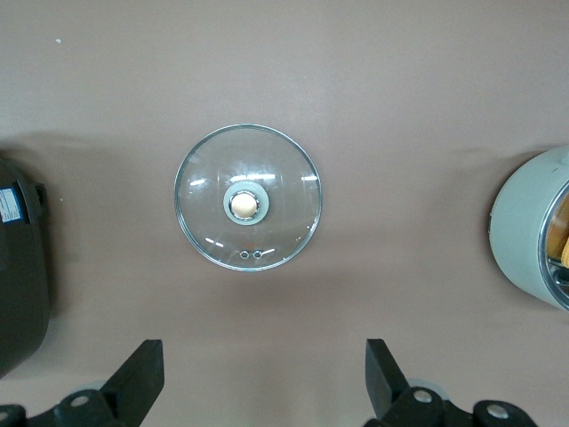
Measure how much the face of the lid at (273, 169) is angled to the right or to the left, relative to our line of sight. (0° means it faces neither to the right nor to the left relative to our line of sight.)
Left by 3 degrees.
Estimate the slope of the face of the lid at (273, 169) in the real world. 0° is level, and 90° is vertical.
0 degrees.
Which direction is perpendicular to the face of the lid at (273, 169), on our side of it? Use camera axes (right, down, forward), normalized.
x=-0.01, y=0.16, z=-0.99
